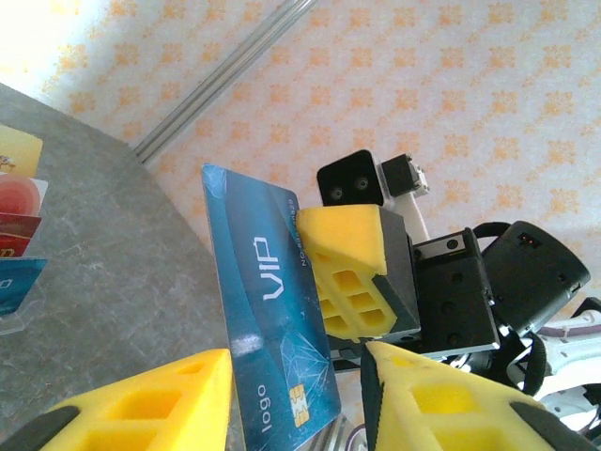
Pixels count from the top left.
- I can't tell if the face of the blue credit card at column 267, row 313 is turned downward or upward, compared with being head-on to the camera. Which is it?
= up
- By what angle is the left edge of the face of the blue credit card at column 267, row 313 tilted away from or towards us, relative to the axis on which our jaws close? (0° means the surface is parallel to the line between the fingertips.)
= 56 degrees towards
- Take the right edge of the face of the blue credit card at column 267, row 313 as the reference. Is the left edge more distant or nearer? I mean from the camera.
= nearer
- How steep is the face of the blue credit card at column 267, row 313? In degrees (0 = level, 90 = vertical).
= 32 degrees
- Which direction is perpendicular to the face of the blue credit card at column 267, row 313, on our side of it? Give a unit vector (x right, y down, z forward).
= (0.82, -0.29, -0.49)
